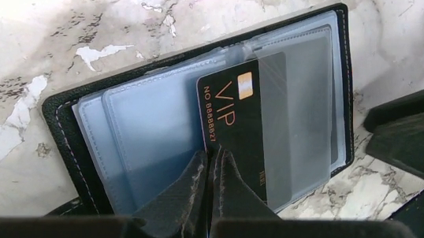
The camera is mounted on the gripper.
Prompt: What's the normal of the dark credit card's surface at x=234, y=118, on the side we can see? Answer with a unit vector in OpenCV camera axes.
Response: x=0.58, y=0.22, z=-0.78

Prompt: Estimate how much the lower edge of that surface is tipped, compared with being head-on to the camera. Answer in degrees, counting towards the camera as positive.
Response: -17

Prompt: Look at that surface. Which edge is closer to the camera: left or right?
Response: left

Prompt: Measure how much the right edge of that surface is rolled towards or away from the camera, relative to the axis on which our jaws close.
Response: 38° away

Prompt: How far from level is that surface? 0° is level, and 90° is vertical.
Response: 6°

